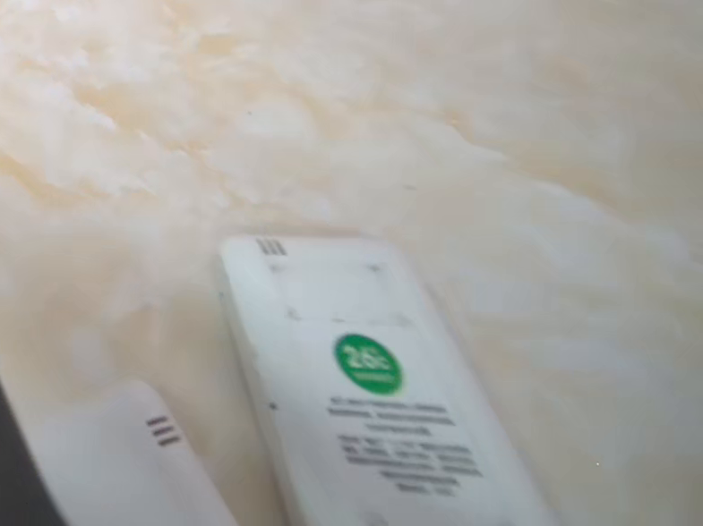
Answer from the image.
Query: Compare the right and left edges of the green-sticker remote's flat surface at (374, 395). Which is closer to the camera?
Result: left
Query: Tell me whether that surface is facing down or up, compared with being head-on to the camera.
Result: up
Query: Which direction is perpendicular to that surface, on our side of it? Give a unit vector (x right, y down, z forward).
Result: [0.31, -0.50, -0.81]
